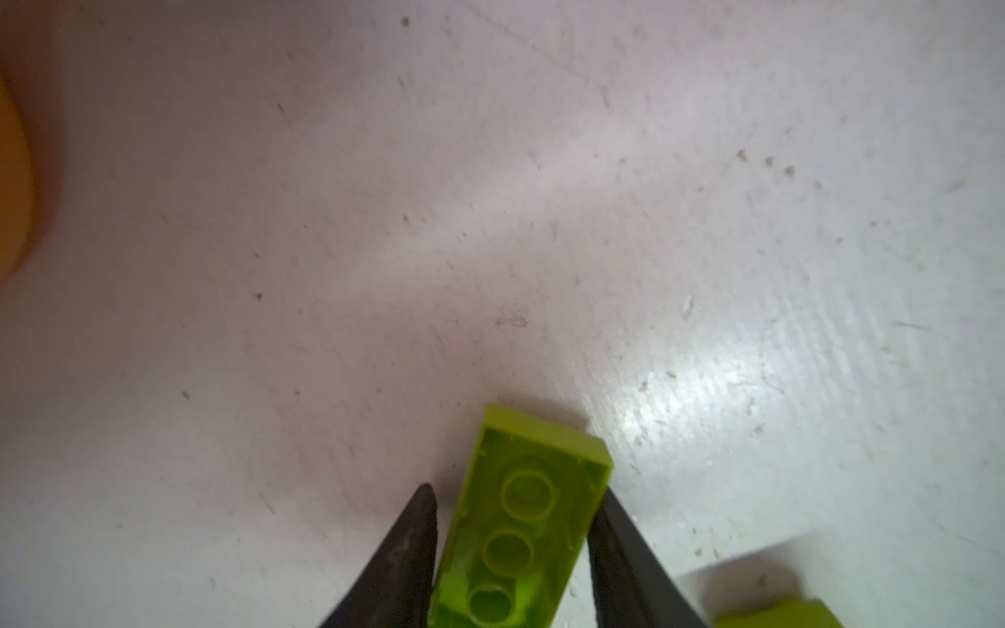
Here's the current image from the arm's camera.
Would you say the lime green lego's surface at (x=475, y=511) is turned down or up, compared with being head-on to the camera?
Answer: Down.
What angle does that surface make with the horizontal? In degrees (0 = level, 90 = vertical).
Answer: 3 deg.
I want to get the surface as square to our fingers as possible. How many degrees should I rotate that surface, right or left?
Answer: Turn it 5 deg right.
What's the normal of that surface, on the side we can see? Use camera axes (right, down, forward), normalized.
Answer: x=-0.08, y=0.17, z=-0.98
